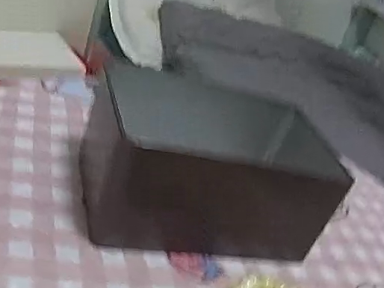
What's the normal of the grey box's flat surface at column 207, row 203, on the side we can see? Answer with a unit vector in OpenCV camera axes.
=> [0.26, 0.54, -0.80]
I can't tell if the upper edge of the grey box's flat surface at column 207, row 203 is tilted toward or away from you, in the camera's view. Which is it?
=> Toward.
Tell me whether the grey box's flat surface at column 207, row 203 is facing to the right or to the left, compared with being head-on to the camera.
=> Right.
